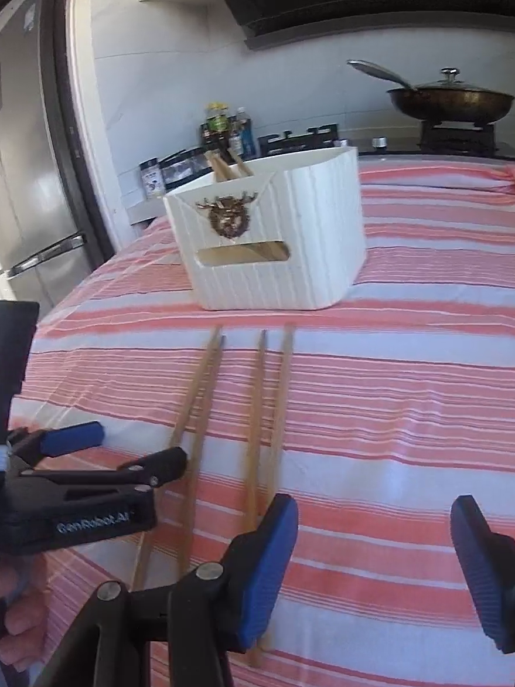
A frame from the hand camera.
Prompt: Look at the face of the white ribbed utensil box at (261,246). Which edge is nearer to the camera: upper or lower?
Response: the upper edge

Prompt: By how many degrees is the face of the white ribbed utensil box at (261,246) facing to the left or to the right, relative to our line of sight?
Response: to the left by 29 deg

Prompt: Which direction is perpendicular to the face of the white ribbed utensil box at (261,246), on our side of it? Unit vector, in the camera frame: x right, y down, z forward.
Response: x=-0.42, y=0.62, z=-0.66

